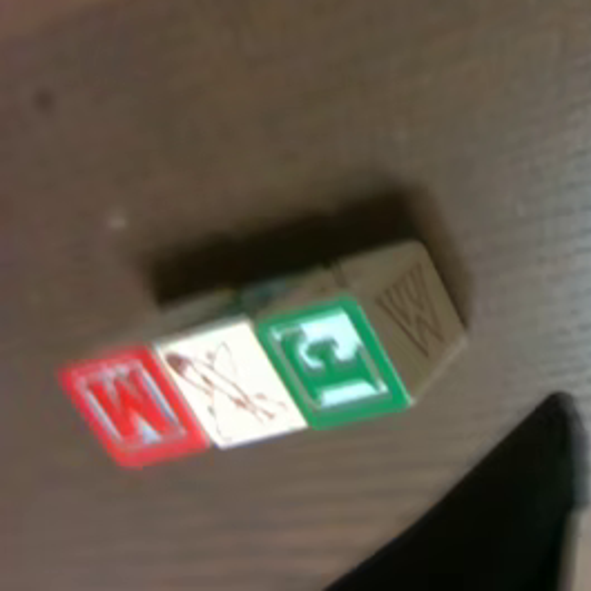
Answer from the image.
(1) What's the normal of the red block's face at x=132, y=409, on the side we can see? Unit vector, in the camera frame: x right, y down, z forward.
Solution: (-0.58, 0.43, -0.69)
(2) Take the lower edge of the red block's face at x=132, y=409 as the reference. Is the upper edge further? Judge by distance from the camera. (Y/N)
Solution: N
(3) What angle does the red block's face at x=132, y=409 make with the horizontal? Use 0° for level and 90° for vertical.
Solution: 1 degree.
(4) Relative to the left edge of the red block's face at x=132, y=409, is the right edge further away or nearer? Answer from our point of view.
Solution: Nearer.
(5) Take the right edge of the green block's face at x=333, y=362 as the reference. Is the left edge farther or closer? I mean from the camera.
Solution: Farther.
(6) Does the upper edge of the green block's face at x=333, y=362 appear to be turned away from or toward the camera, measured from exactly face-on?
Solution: Toward.
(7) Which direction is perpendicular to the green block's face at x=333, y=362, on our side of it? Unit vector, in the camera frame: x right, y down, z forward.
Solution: (-0.57, 0.41, -0.72)
